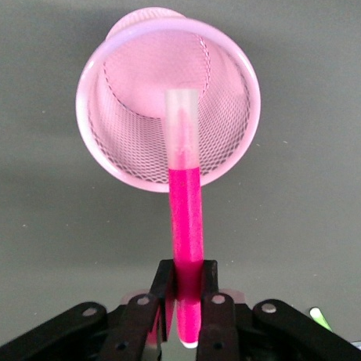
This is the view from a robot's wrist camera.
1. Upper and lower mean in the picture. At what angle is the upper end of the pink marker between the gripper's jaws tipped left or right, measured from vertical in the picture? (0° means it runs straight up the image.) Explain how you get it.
Ends: upper column 180, row 89; lower column 192, row 347
Result: 3 degrees left
